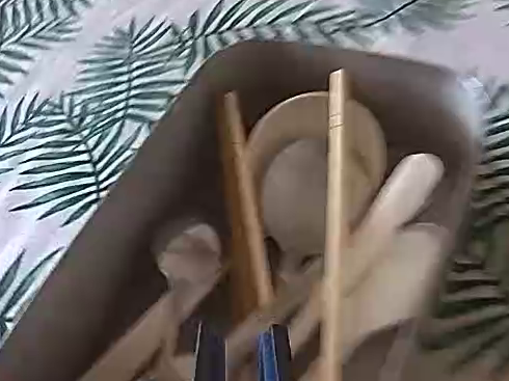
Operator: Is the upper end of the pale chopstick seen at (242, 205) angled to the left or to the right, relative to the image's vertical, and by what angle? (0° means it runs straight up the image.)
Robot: 8° to the left
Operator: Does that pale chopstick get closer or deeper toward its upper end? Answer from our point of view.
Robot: deeper
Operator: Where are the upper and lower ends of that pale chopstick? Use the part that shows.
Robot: (226, 93) and (257, 317)
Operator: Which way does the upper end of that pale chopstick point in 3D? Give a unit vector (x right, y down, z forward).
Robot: (-0.13, -0.85, 0.51)
